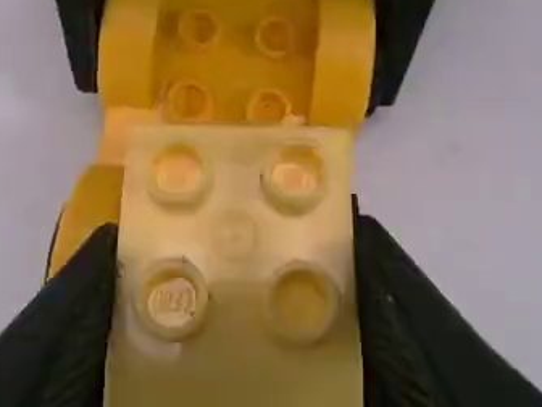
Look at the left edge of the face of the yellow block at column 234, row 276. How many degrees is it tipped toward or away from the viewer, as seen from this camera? toward by 1 deg
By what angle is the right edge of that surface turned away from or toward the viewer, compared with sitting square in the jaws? away by 1 deg
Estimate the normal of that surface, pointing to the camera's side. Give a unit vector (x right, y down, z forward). x=0.07, y=-0.10, z=-0.99
